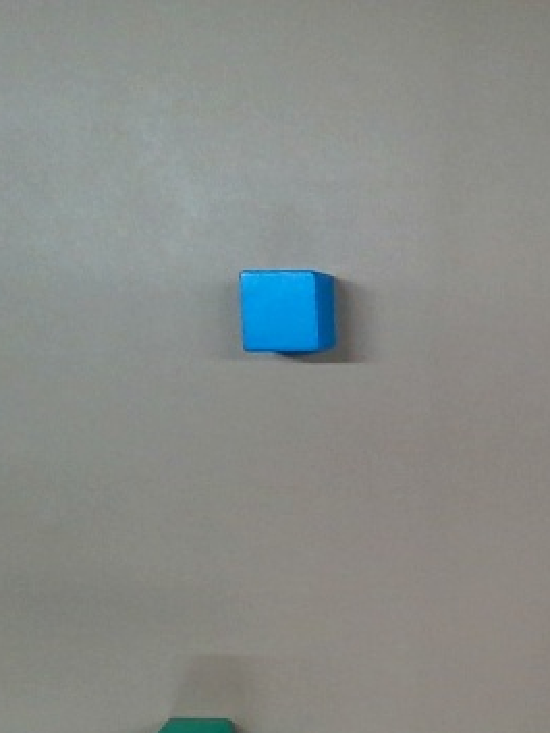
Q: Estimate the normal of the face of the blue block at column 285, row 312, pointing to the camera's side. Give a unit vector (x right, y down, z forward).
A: x=-0.27, y=0.05, z=-0.96
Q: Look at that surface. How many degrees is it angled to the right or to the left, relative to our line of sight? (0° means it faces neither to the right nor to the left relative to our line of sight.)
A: to the left by 15 degrees
